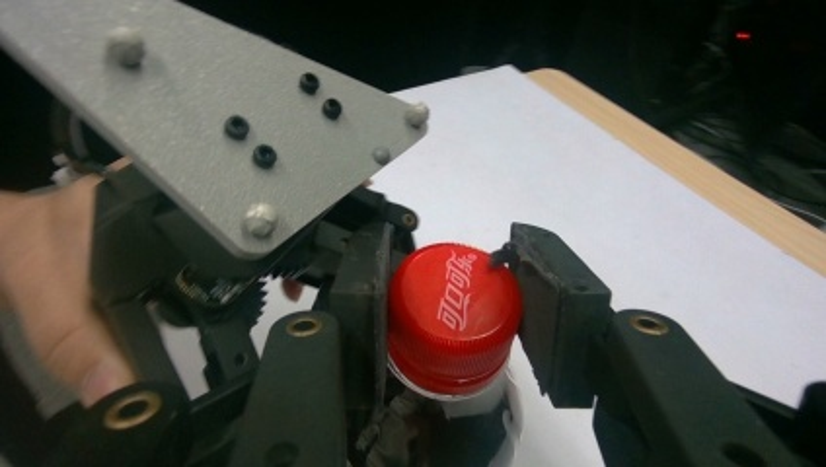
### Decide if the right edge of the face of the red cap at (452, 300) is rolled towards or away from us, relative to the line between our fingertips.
away

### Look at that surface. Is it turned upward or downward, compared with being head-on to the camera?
up

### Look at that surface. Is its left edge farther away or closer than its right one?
closer

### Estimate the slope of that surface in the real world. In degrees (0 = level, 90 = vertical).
9 degrees

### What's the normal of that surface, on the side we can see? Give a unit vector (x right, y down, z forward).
(0.19, -0.70, -0.69)

